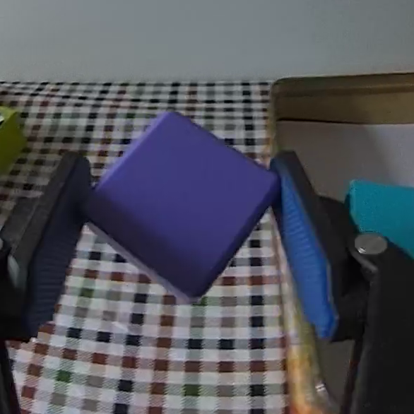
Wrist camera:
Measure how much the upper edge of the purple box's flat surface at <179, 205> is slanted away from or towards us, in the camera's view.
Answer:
17 degrees away
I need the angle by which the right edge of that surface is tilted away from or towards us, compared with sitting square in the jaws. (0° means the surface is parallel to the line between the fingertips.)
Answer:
3 degrees towards
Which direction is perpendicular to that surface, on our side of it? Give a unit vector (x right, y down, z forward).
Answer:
(0.03, -0.28, -0.96)
